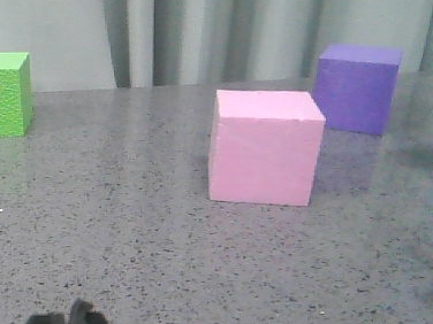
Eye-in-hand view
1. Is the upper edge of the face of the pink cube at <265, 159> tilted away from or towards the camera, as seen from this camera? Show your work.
Normal (right, down, forward): (0.01, 0.38, -0.92)
Result: towards
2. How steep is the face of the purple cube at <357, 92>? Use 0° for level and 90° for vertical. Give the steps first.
Normal (right, down, forward): (-0.32, 0.35, -0.88)
Up: (0.09, -0.92, -0.38)
Result: 90°
